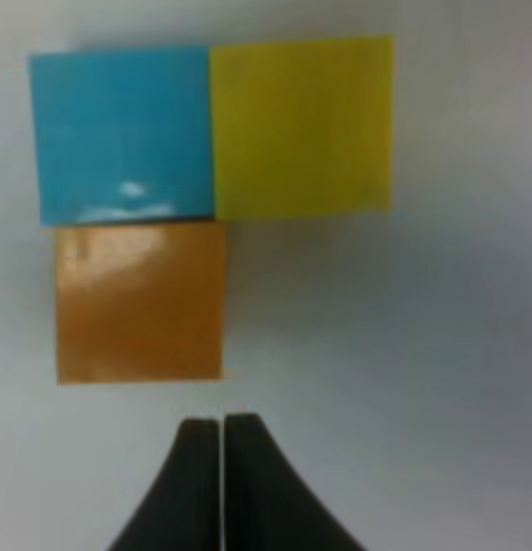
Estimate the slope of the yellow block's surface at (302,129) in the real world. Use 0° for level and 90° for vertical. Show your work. Normal (right, down, forward): [0.08, 0.18, -0.98]
Up: [0.06, 0.15, -0.99]
Result: 2 degrees.
